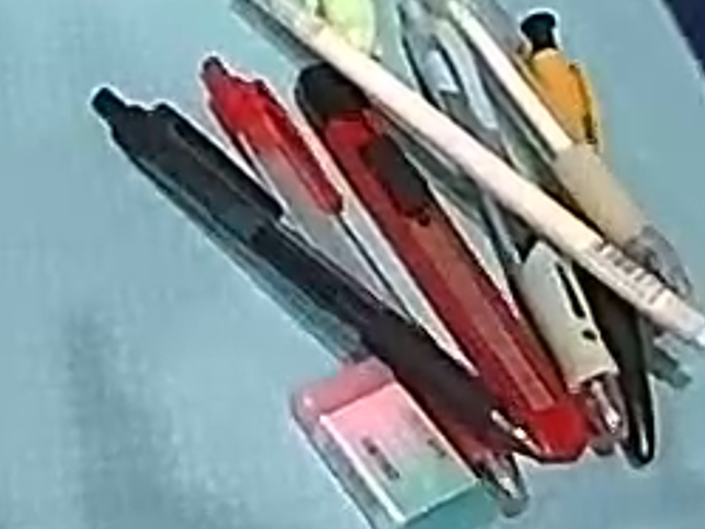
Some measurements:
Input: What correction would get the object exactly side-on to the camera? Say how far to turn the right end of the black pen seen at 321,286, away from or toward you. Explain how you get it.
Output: Ends: right 541,477; left 105,84
Axis, left to right (right, down, forward): [0.68, 0.64, -0.36]
Result: turn it 22° away from me
